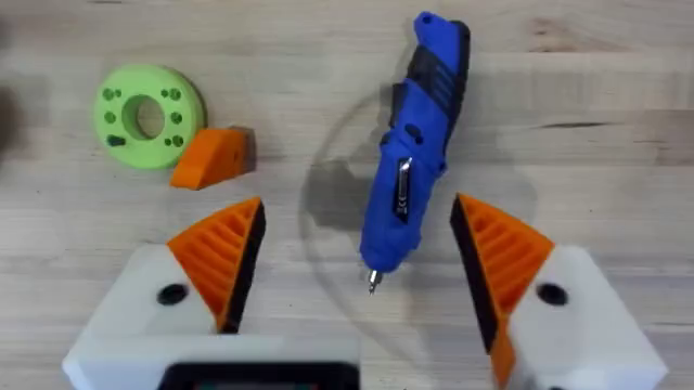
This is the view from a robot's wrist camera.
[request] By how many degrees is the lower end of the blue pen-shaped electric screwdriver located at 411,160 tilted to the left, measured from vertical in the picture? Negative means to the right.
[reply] 16
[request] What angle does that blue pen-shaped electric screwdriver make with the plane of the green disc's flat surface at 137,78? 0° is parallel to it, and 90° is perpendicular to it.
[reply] 4°.
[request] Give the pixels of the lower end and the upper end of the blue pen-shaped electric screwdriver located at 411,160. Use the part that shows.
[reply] 373,293 and 452,17
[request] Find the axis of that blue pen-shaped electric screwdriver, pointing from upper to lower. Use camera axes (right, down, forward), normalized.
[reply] x=-0.26, y=0.96, z=0.13
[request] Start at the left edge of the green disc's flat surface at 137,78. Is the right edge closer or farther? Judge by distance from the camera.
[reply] Closer.
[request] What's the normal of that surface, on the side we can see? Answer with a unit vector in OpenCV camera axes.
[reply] x=-0.08, y=0.17, z=-0.98
